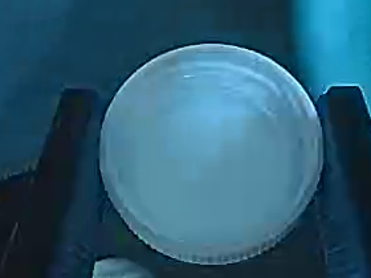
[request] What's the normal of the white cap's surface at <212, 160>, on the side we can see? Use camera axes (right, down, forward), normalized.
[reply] x=-0.14, y=-0.26, z=-0.96
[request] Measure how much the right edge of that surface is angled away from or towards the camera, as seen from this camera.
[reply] 6 degrees towards the camera.
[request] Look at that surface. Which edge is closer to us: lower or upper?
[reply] The lower edge.
